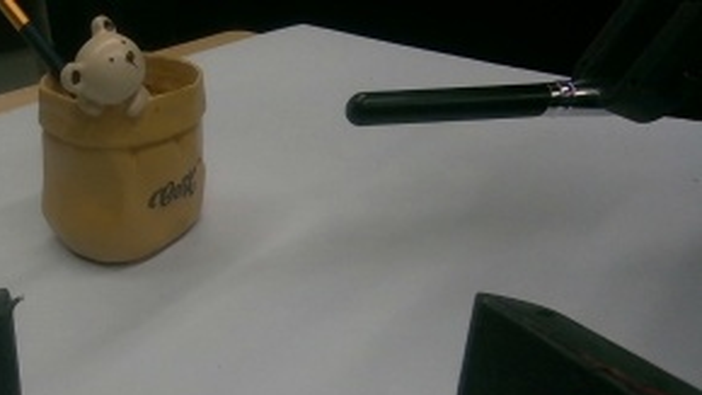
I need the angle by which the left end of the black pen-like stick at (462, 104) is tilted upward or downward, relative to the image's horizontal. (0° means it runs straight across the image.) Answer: 4° down
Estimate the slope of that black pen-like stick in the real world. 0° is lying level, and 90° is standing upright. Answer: 1°
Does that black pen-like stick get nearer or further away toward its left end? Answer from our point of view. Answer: Nearer
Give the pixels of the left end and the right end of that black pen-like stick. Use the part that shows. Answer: (347, 112) and (602, 94)
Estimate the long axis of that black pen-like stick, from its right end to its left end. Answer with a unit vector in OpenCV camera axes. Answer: [-0.92, 0.06, -0.39]
